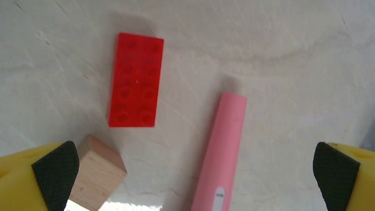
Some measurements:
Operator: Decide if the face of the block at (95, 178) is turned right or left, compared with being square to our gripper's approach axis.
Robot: Right
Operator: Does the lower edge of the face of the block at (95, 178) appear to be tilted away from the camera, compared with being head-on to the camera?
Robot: Yes
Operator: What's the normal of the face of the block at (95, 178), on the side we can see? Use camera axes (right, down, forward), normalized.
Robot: x=0.40, y=0.18, z=-0.90
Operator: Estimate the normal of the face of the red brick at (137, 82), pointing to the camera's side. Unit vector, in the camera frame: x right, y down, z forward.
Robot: x=0.40, y=0.21, z=-0.89
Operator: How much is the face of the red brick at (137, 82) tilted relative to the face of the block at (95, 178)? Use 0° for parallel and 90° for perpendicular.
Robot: 2 deg
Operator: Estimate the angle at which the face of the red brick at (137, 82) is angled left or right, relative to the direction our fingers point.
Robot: Right by 27 deg
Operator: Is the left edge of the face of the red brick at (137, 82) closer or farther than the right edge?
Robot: Closer
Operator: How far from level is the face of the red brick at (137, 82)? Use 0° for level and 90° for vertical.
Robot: 2 deg
